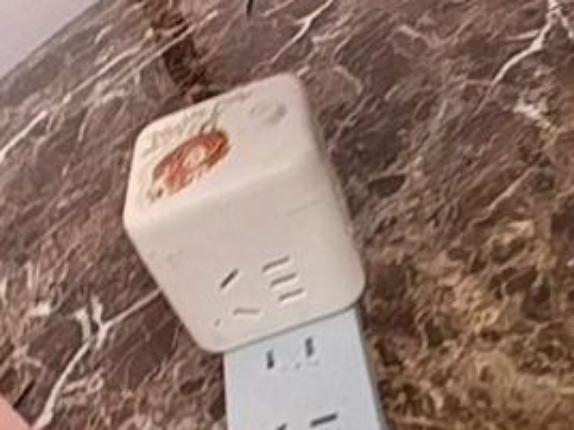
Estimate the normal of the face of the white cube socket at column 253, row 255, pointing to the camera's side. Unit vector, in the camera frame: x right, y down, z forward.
[0.09, 0.57, -0.81]
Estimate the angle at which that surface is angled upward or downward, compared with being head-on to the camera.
down by 38 degrees
